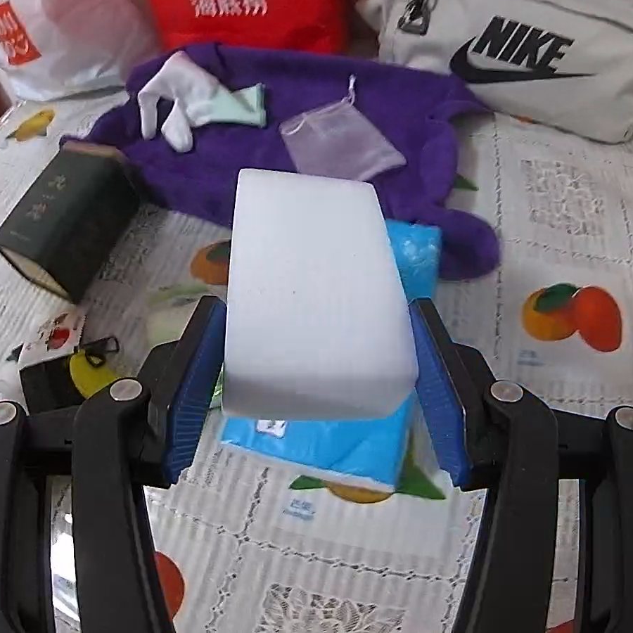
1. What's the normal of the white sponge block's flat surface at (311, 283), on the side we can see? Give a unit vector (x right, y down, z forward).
x=0.08, y=-0.46, z=-0.88
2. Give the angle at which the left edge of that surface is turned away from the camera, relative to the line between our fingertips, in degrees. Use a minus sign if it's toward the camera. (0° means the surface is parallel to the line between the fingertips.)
-4
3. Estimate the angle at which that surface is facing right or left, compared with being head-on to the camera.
right by 5 deg
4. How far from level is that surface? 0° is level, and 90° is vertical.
10 deg
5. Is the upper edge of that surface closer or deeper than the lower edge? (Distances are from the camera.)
deeper
